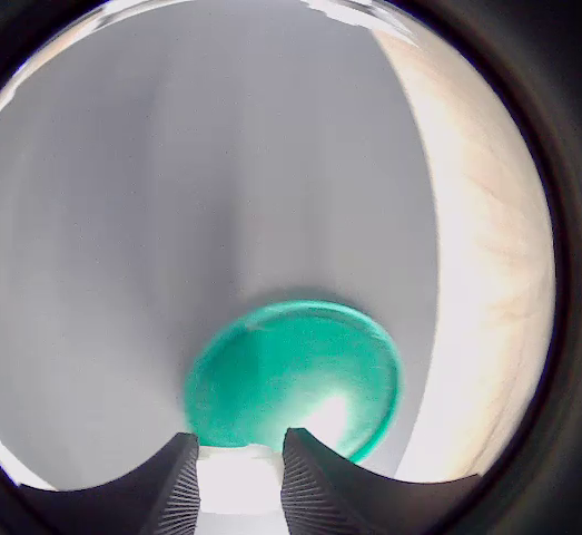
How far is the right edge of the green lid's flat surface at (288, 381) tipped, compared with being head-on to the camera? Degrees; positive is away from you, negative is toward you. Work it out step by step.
Normal (right, down, forward): [0.12, -0.02, -0.99]
Result: 7

